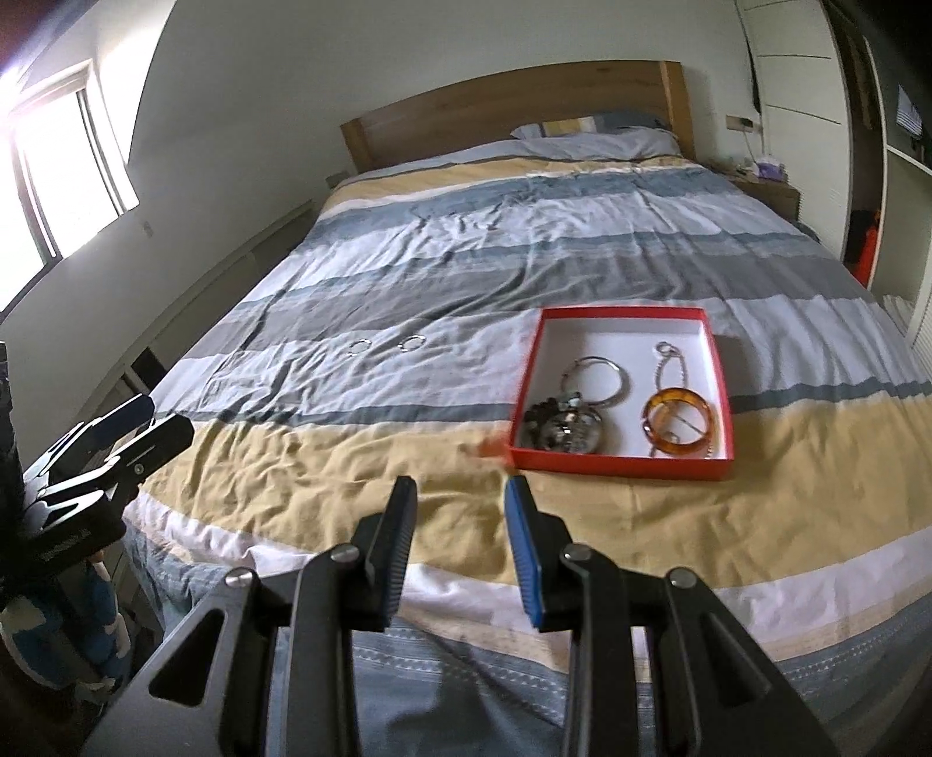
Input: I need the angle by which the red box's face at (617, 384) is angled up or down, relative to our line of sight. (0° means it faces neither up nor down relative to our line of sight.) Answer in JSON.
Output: {"direction": "up", "degrees": 43}
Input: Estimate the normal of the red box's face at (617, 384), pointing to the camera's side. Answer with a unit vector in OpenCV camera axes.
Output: (-0.27, -0.69, -0.67)
